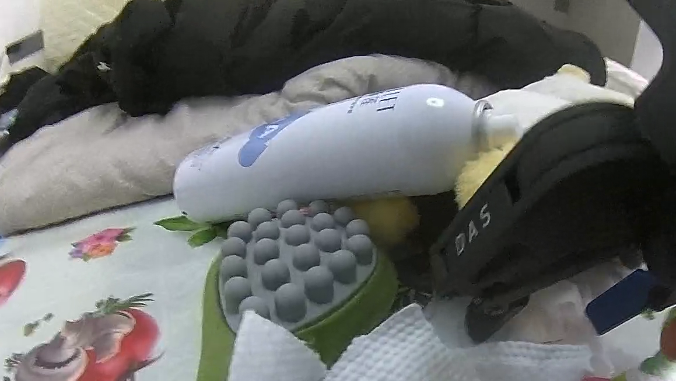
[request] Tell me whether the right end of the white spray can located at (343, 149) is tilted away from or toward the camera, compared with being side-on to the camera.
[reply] Toward the camera.
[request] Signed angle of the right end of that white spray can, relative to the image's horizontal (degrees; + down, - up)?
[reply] -13
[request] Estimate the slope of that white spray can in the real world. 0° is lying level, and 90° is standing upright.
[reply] 20°.
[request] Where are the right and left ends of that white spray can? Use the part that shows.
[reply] (518, 123) and (175, 200)
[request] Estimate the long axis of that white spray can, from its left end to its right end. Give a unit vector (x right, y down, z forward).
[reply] [0.84, -0.15, -0.53]
